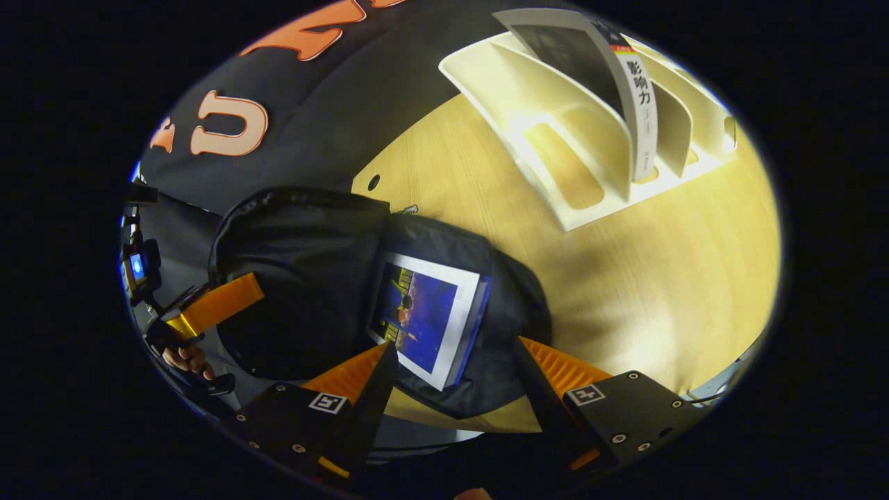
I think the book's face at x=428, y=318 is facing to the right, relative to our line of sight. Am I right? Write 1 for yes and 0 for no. 0
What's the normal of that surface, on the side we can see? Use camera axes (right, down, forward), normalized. (-0.63, -0.17, -0.76)
